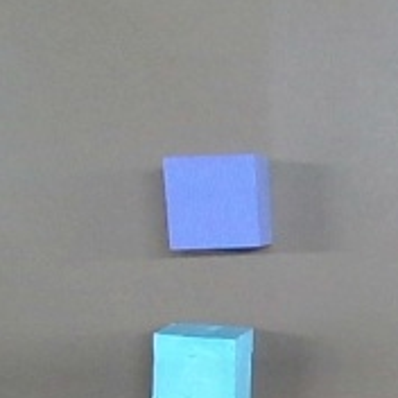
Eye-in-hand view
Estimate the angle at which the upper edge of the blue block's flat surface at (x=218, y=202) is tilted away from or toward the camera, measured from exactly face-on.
1° away

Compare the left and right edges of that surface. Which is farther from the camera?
left

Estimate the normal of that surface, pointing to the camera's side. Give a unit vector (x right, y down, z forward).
(-0.22, -0.02, -0.98)

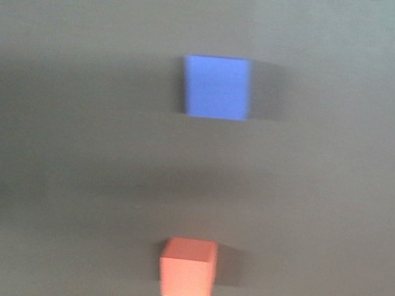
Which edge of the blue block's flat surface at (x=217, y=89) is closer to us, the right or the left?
right

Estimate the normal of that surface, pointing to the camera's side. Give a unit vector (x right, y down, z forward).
(-0.20, 0.22, -0.96)

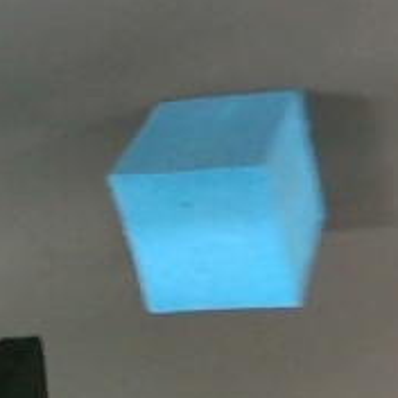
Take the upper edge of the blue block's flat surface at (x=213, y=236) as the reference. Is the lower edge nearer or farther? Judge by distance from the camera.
farther

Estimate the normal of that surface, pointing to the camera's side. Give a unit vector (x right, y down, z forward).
(-0.27, 0.49, -0.83)

